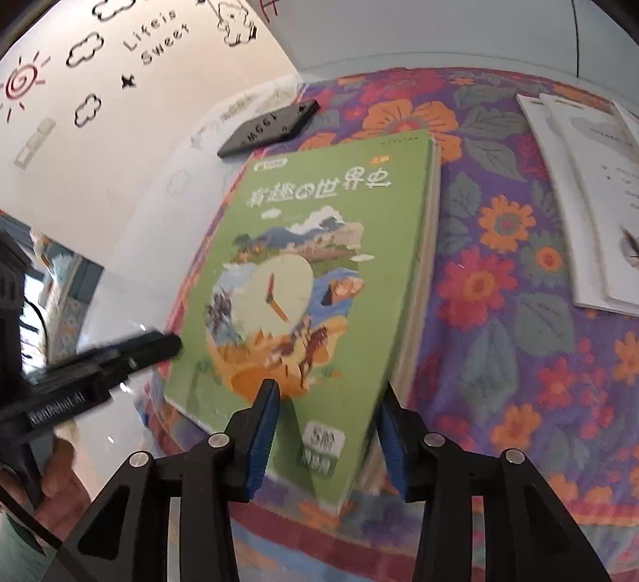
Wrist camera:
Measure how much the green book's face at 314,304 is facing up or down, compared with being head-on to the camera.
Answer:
up by 24°
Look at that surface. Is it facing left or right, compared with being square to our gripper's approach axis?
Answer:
left
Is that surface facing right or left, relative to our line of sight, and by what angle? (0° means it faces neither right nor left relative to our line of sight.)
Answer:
left by 31°
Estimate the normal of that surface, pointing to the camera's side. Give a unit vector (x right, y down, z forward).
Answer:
x=-0.46, y=-0.40, z=-0.79
